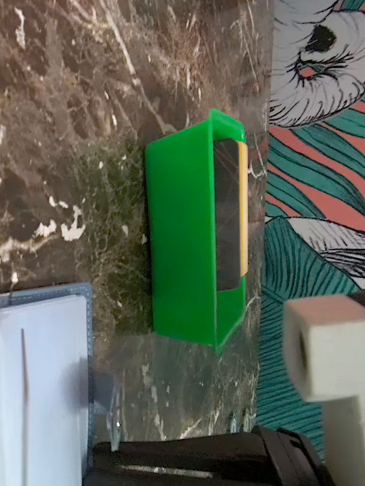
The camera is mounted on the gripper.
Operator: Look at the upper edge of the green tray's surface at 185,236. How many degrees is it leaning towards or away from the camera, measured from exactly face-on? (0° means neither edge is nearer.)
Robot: towards the camera by 6 degrees
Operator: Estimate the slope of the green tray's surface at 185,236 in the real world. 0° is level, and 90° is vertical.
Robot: 76 degrees
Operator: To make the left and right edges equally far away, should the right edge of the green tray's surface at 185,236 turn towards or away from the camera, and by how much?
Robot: turn it away from the camera by 31 degrees
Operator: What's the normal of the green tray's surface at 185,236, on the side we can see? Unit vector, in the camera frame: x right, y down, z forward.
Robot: (-0.51, 0.11, -0.85)
